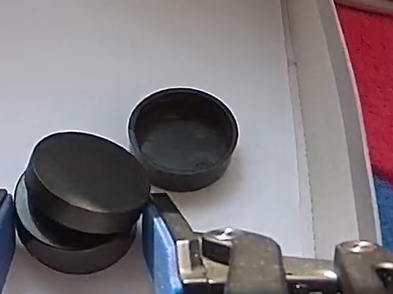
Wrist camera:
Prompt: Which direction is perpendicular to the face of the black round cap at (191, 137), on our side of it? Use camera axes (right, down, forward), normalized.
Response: [0.06, -0.48, -0.87]

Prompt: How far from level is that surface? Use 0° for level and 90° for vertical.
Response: 8 degrees

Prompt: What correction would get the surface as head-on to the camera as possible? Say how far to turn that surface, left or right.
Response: Turn it left by 3 degrees

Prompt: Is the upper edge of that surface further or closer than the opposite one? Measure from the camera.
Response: Further

